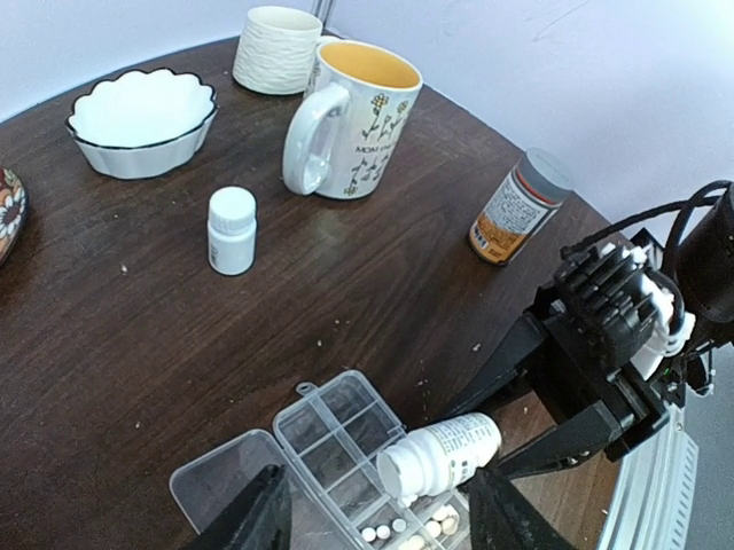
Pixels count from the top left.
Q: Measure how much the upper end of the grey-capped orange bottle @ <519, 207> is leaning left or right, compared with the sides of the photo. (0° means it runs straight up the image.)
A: 38 deg right
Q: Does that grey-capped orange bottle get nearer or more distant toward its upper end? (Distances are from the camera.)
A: nearer
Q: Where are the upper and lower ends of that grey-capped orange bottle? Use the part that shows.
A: <556, 158> and <481, 256>
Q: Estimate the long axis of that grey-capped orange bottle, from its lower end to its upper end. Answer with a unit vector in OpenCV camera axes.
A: [0.30, -0.59, -0.75]
